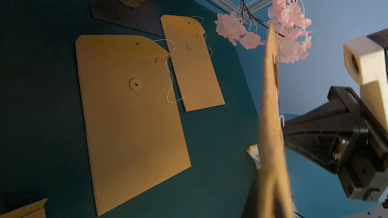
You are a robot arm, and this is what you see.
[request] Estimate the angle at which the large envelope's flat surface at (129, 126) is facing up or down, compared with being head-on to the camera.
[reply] 15 degrees up.
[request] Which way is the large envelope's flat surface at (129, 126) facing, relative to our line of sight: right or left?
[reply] Right.
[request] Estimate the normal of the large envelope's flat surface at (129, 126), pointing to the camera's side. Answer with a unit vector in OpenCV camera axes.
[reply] x=0.72, y=-0.27, z=-0.64
